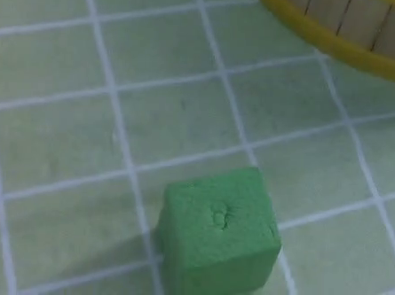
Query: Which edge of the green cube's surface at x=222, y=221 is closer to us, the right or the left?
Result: Left
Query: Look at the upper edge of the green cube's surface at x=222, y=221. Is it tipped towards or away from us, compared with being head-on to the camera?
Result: Away
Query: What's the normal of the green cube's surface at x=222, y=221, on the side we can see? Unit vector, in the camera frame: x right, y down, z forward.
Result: [0.11, -0.49, -0.87]
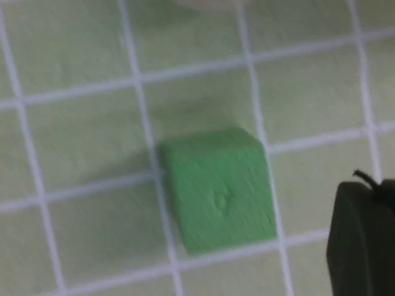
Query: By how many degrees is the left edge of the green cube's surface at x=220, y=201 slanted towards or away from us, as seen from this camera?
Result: Towards by 12°
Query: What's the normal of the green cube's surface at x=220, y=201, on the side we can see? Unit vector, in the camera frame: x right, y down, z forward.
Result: [0.17, 0.19, -0.97]
